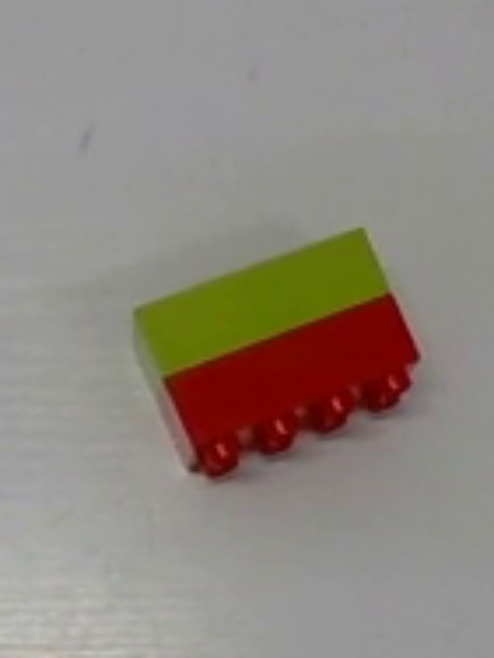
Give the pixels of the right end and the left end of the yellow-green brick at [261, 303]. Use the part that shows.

[379, 261] and [141, 345]

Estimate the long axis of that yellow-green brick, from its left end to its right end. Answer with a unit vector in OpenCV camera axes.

[0.92, -0.34, 0.18]

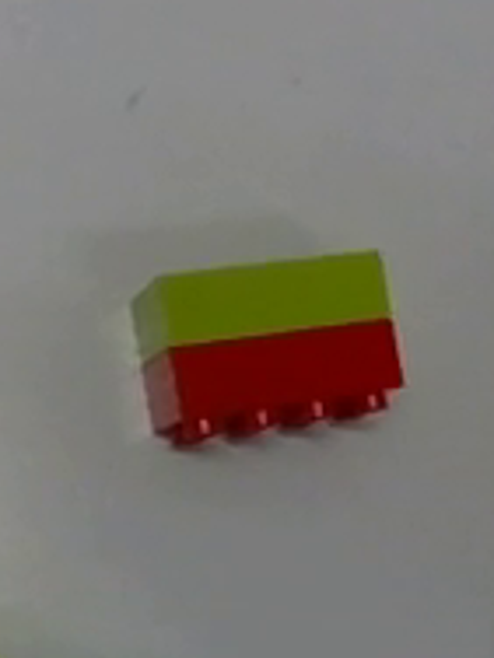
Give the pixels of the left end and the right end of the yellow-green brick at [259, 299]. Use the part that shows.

[133, 317] and [386, 281]

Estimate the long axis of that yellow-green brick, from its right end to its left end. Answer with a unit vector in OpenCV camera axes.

[-0.94, 0.14, -0.32]

